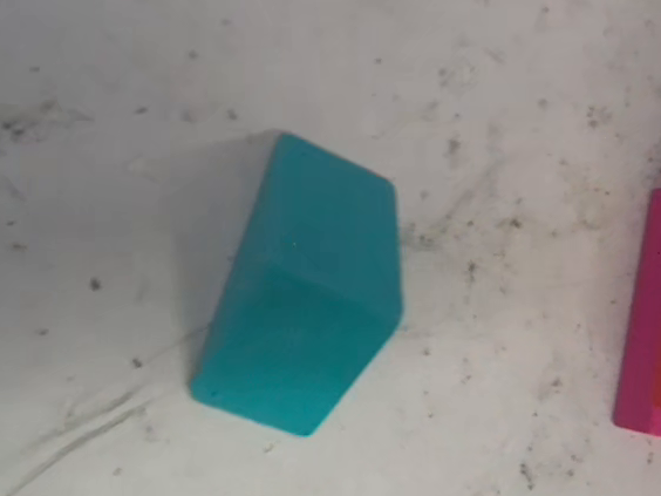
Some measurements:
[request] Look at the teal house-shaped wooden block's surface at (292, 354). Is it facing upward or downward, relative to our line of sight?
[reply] Downward.
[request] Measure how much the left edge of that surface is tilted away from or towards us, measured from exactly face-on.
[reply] Away from us by 4°.
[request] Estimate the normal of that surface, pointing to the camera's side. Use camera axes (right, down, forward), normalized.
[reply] x=-0.02, y=0.64, z=-0.77
